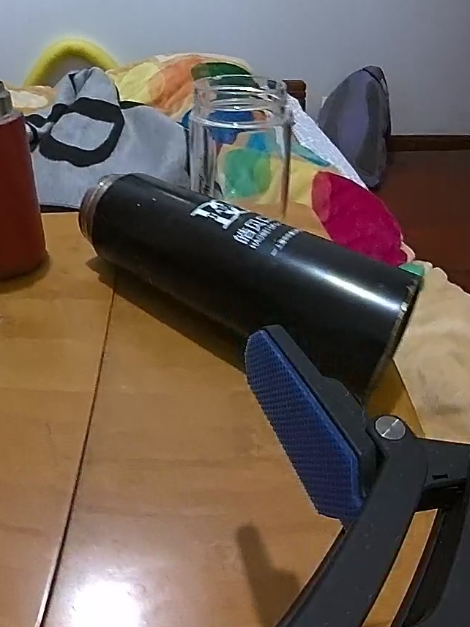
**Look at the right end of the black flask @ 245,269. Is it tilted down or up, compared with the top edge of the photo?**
down

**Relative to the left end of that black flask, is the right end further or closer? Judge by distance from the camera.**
closer

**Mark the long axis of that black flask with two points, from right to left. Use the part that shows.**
400,342 and 85,196

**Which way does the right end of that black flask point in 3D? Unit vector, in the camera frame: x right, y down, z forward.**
[0.79, 0.43, -0.43]

